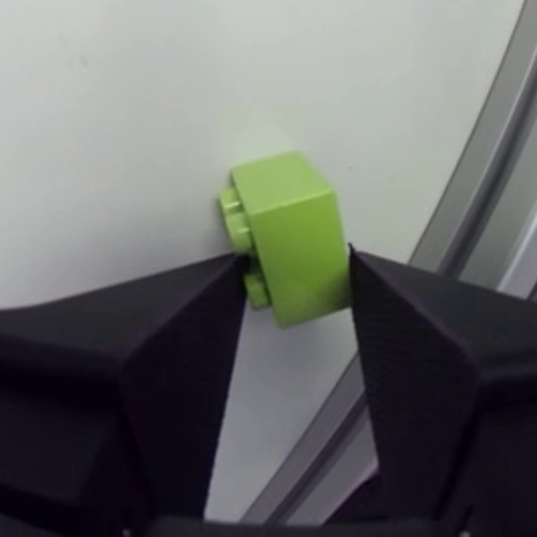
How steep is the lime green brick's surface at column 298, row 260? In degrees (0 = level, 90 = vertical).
6 degrees

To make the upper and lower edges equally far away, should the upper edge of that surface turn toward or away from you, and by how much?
turn it away from me by 25 degrees

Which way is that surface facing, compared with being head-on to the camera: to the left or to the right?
to the right

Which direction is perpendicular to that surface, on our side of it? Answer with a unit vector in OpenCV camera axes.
[0.12, 0.44, -0.89]

